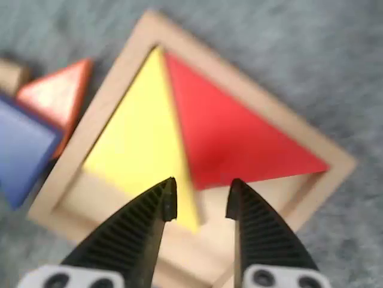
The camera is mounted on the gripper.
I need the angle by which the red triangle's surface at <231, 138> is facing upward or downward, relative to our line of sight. 17 degrees down
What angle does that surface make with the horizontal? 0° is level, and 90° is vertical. 5 degrees
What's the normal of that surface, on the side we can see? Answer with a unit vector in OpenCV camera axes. (-0.06, 0.31, -0.95)
